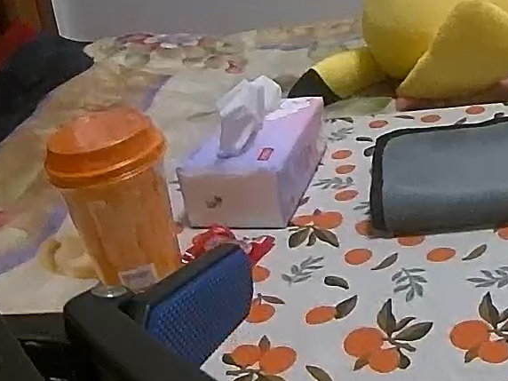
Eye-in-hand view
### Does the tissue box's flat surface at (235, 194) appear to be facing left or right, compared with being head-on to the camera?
left

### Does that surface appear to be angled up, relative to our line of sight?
nope

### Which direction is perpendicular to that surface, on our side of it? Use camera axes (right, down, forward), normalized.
[-0.33, 0.43, -0.84]

